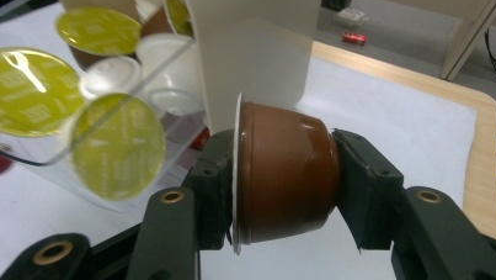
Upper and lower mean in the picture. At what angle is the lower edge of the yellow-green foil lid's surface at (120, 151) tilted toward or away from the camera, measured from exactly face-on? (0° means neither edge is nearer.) Away by 6 degrees.
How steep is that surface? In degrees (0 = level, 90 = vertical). 69 degrees.
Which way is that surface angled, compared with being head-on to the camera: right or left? Right.
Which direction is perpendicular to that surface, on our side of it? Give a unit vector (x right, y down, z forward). [0.86, 0.05, -0.50]
